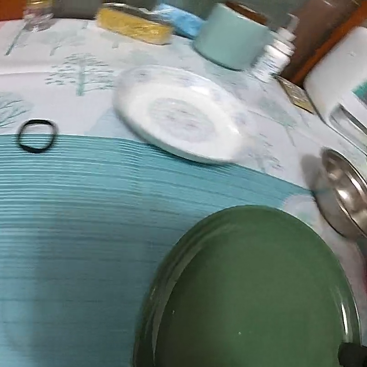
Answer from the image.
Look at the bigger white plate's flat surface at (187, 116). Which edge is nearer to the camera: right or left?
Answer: The left edge.
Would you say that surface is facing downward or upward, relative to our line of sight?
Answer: Up.
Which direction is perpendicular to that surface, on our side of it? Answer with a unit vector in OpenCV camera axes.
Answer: (0.40, -0.57, -0.72)
